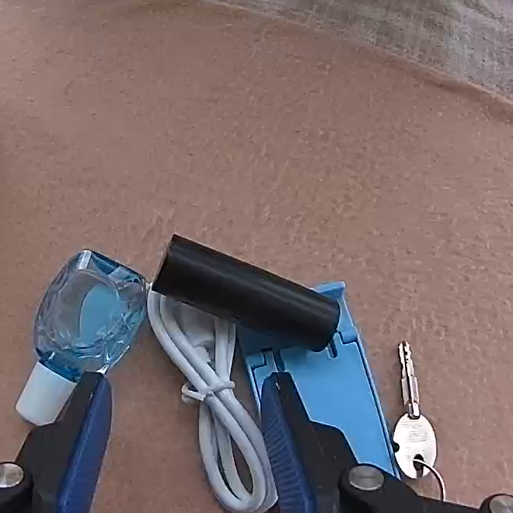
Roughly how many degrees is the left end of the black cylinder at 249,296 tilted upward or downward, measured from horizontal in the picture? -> up by 21 degrees
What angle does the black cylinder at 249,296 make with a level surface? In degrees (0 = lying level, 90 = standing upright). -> 19 degrees
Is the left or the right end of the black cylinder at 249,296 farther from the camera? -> right
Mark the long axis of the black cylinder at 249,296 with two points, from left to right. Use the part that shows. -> 161,262 and 337,330
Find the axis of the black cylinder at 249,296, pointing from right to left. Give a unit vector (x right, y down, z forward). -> x=-0.90, y=-0.37, z=-0.25
